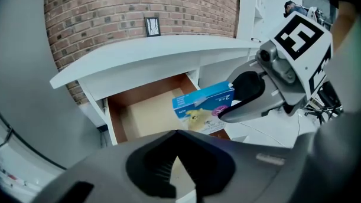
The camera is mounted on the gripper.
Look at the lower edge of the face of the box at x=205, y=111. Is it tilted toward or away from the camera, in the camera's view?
away

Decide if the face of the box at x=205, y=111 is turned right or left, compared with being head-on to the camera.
right

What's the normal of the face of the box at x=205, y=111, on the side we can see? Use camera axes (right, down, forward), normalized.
[0.17, 0.71, -0.68]

